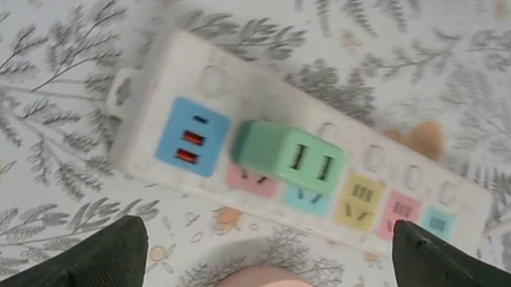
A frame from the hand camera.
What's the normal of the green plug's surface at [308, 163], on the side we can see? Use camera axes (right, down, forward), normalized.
[0.50, 0.12, -0.86]

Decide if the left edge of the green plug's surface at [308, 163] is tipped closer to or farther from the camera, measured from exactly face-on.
Closer to the camera

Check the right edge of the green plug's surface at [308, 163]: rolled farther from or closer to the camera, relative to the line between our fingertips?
Farther from the camera

